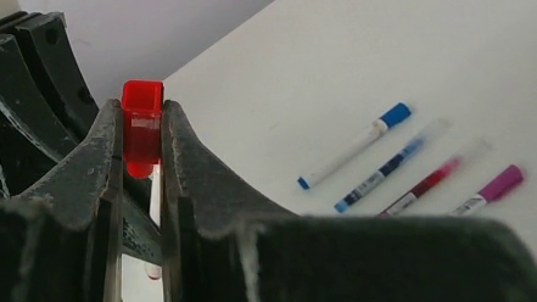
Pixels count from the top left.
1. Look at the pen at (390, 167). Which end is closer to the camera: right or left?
Left
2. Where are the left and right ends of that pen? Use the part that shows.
(337, 211) and (444, 120)
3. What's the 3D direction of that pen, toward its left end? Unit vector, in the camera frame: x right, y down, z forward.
x=-0.76, y=0.61, z=-0.23
